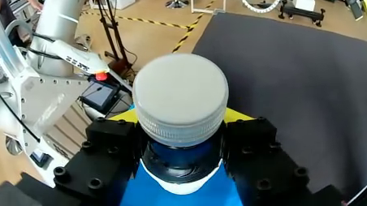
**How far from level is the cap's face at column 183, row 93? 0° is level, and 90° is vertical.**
11 degrees

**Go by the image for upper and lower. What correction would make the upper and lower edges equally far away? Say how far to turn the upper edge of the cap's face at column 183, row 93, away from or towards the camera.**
turn it 27 degrees towards the camera

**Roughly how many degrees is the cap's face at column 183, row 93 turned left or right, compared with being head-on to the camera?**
1 degree left

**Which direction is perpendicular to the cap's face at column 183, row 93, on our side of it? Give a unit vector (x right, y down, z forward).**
x=-0.01, y=-0.40, z=-0.91

